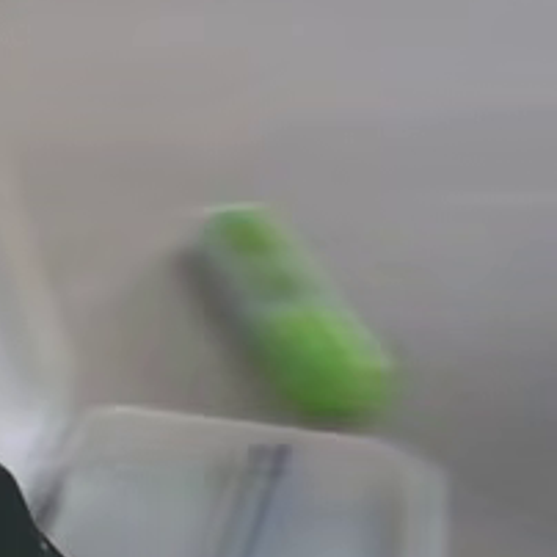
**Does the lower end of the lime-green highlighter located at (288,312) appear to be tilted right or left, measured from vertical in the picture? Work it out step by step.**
Ends: lower (367,419); upper (212,209)
Result: right

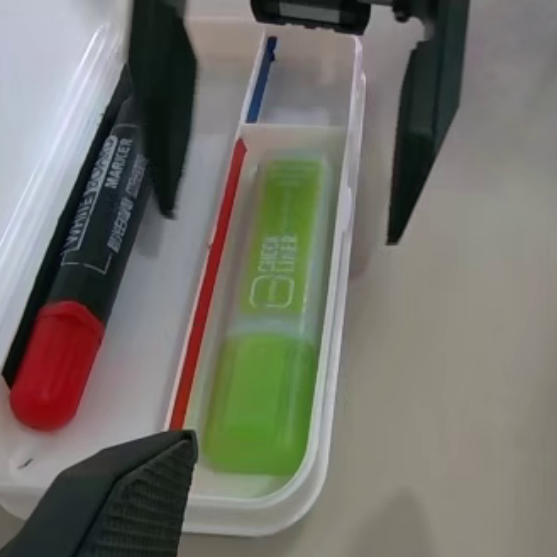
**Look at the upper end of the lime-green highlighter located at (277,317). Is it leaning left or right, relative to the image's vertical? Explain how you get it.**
Ends: upper (302,150); lower (254,476)
Result: right

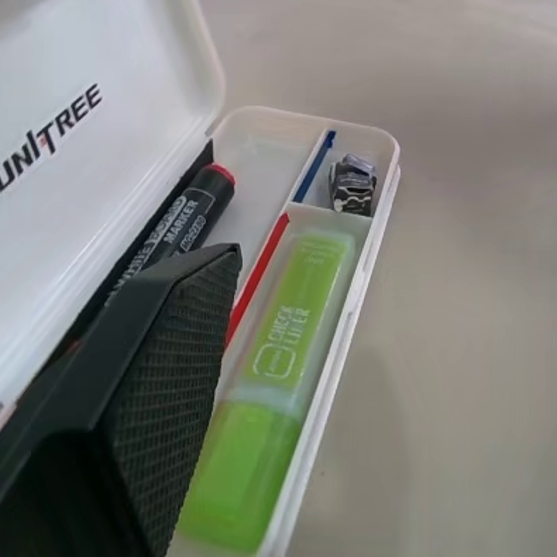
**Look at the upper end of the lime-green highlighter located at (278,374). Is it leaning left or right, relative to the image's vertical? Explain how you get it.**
Ends: upper (330,229); lower (217,545)
Result: right

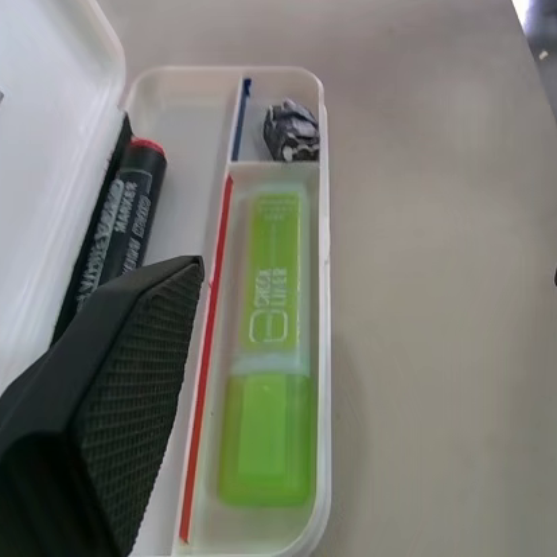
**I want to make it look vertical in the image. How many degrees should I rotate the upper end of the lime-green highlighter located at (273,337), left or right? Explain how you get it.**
Ends: upper (283,183); lower (263,506)
Result: turn it 4 deg left

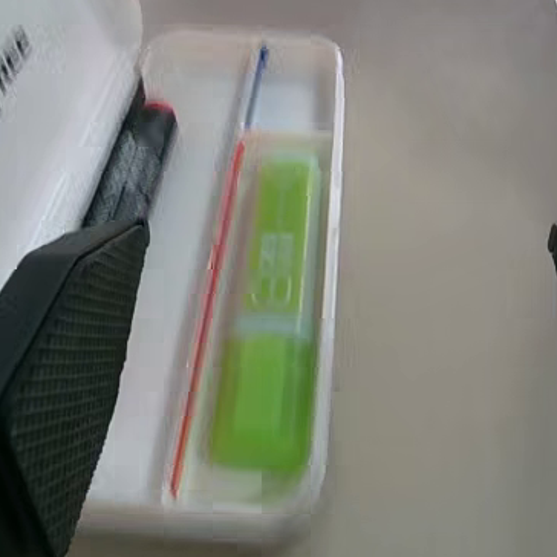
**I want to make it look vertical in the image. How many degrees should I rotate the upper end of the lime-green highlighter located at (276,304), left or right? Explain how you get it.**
Ends: upper (294,151); lower (257,471)
Result: turn it 7 deg left

